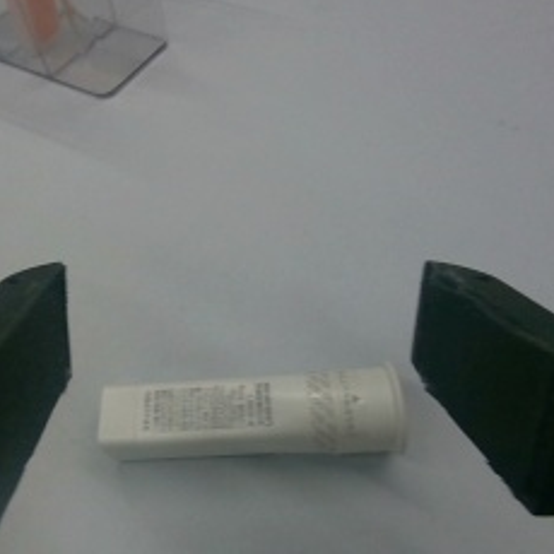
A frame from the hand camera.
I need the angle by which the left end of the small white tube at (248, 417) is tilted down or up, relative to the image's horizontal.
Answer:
Down by 2°
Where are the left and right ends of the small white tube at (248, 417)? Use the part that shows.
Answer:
(100, 422) and (404, 411)
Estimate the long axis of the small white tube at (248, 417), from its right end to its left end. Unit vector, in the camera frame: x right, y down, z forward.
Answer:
[-1.00, 0.08, 0.01]
